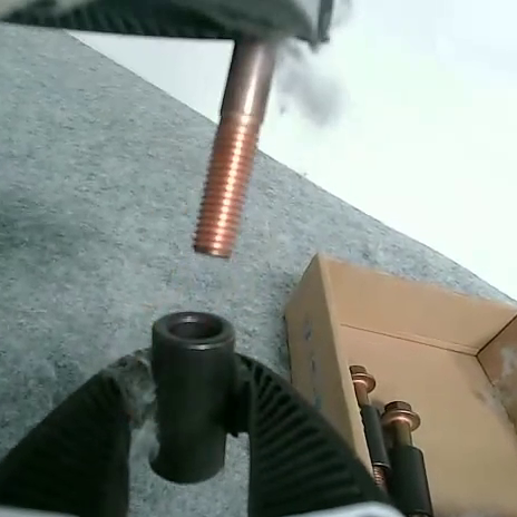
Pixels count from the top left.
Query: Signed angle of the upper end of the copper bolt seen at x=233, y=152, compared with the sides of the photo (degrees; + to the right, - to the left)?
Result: 12
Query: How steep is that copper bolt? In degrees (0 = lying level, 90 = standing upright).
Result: 51 deg.
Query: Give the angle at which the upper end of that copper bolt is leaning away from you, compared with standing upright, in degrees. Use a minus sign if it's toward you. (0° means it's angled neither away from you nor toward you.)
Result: 38
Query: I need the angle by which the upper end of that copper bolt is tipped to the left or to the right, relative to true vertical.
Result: Left by 10 deg.
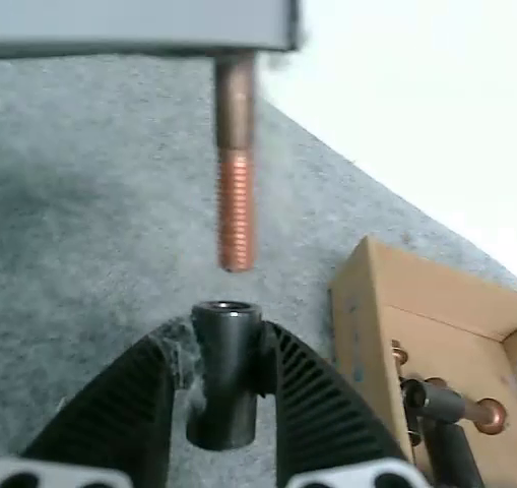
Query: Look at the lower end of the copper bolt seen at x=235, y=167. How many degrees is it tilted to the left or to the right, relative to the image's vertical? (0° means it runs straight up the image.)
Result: Right by 1 deg.
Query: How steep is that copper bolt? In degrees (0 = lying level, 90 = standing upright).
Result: 57 deg.
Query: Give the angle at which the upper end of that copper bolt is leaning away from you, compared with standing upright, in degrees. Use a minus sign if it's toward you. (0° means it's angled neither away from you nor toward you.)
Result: 23
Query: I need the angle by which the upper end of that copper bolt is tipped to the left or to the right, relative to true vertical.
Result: Left by 26 deg.
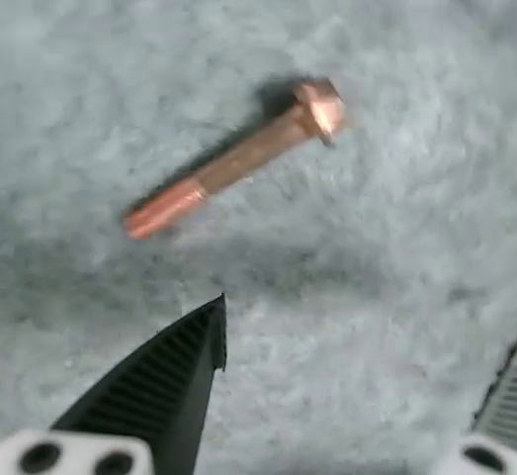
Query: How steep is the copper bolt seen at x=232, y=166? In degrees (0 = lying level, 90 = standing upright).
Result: 7 deg.
